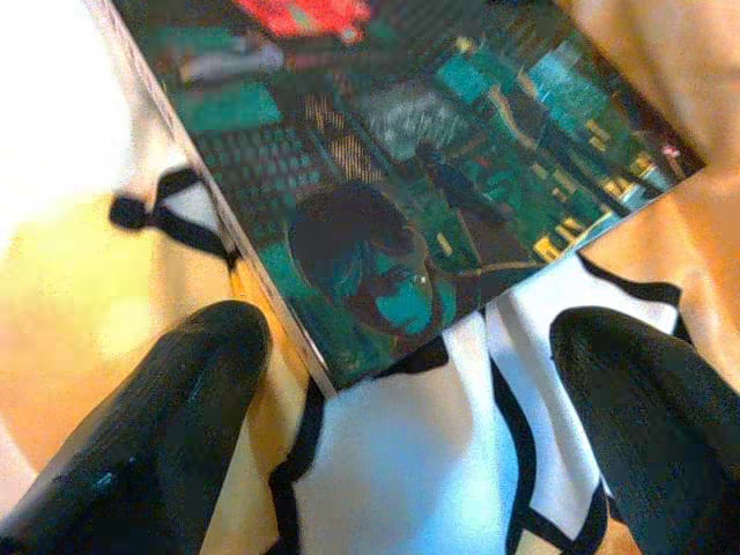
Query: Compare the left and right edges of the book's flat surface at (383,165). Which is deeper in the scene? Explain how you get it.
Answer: Normal (right, down, forward): x=0.31, y=-0.38, z=-0.88
Result: right
